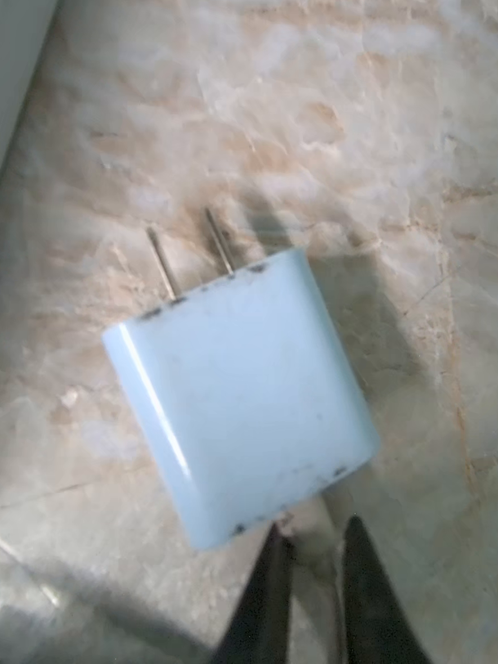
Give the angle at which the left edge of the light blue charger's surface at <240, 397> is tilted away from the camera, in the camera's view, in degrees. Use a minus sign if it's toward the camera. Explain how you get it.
Normal (right, down, forward): (0.07, 0.01, -1.00)
Result: -3
